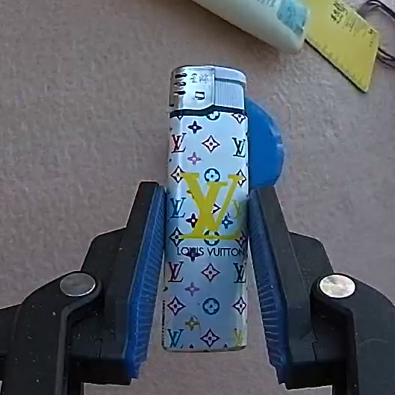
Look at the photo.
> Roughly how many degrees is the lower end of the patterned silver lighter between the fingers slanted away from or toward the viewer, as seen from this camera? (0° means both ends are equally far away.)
Toward by 7 degrees.
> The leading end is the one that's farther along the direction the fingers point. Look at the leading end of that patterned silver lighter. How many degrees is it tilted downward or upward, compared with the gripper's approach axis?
Up by 52 degrees.
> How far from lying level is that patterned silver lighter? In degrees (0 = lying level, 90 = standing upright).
6 degrees.
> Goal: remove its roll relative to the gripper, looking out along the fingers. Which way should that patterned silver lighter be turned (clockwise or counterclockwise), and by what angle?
Turn it CCW by 4 degrees.
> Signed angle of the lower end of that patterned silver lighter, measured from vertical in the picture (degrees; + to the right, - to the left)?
-3
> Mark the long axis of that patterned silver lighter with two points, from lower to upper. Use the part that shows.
200,353 and 214,66
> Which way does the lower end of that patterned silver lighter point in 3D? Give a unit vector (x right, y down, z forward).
[-0.06, 0.99, -0.13]
